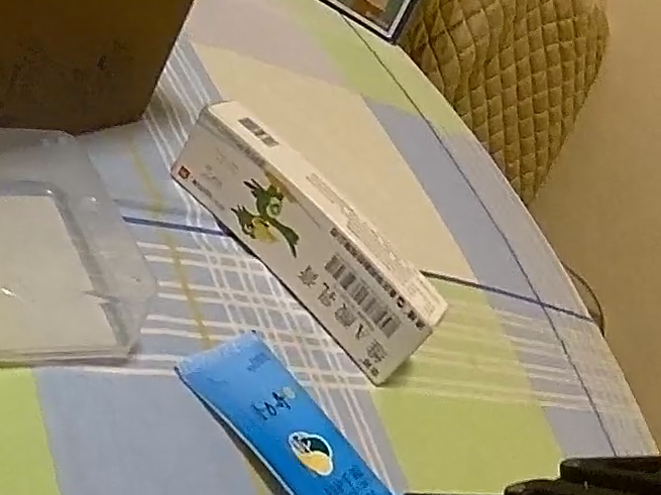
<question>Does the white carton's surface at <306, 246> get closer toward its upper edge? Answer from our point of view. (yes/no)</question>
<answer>Yes.</answer>
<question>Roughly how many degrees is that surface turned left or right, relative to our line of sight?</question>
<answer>Left by 25°.</answer>
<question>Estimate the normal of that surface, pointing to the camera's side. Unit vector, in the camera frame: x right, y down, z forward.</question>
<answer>(-0.39, 0.24, -0.89)</answer>
